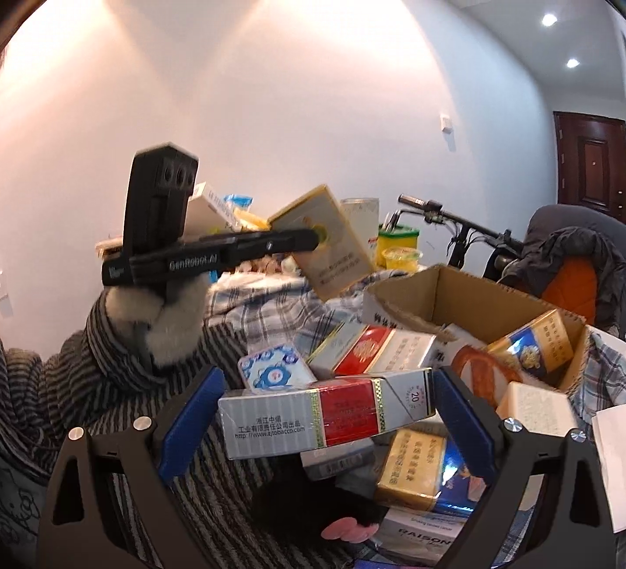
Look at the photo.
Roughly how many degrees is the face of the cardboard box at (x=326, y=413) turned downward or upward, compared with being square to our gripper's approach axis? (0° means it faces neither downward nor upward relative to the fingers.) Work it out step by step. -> Normal (right, down, forward): [0.21, -0.33, -0.92]
Fingers: [0.04, -0.23, 0.97]
Result: 33° up
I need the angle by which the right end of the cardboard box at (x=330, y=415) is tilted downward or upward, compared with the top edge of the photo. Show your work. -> Ends: right (x=436, y=388); left (x=221, y=429)
Result: 11° up
